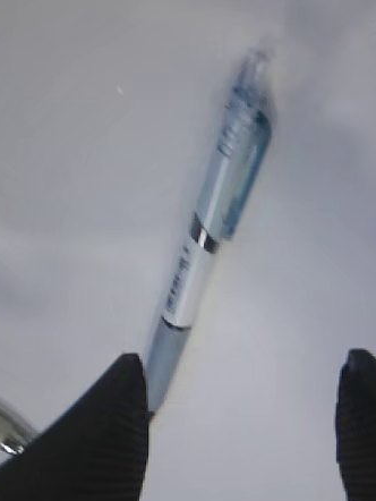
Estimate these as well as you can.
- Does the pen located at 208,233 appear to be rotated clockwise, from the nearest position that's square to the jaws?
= yes
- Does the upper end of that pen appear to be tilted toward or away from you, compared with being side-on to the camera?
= toward
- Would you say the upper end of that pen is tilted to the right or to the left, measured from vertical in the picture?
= right
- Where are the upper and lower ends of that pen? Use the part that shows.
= 272,54 and 144,410
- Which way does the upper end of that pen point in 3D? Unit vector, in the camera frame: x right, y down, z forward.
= [0.30, -0.86, -0.41]
